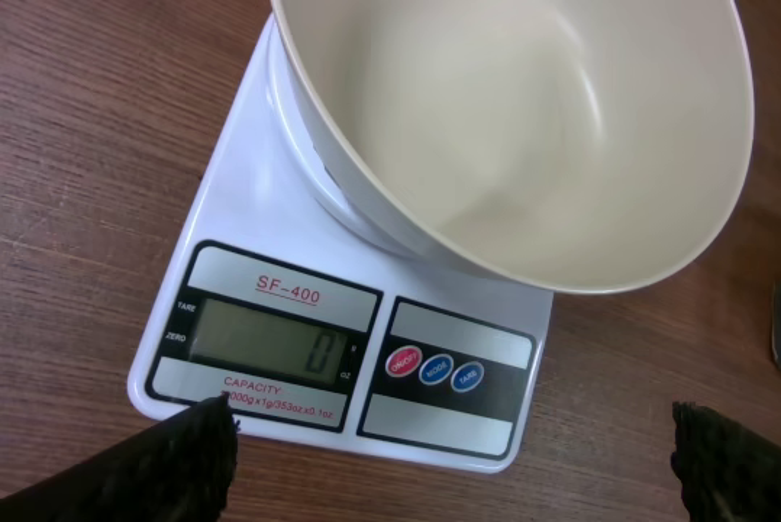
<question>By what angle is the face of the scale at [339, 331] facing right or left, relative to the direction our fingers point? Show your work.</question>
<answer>Normal (right, down, forward): (0.25, -0.06, -0.97)
Fingers: (0.14, -0.44, 0.89)
Result: 26° right</answer>
